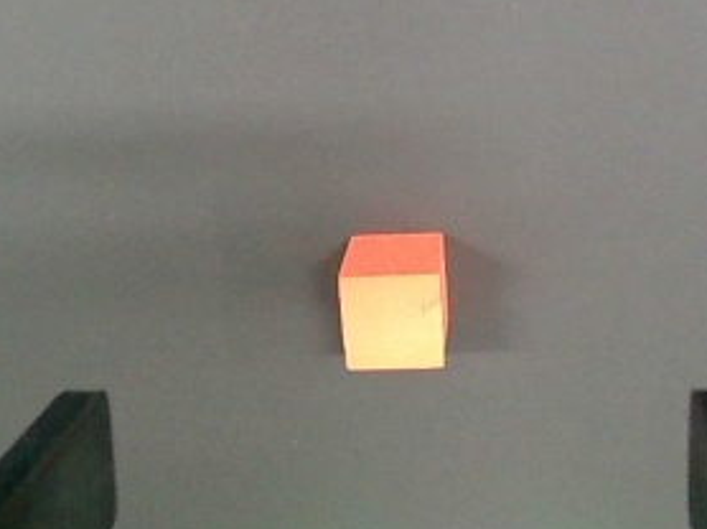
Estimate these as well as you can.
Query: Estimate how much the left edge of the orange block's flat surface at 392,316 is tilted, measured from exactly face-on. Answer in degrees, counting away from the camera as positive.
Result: 4
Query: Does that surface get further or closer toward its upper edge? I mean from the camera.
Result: Closer.
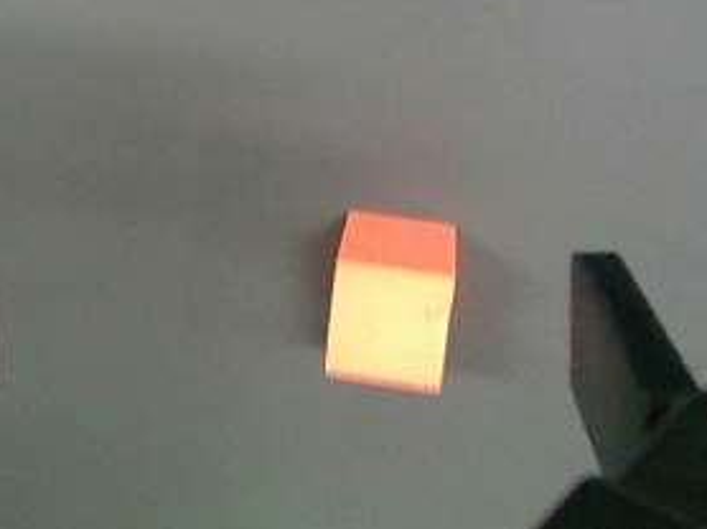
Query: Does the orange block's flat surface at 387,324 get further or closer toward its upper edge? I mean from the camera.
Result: Closer.
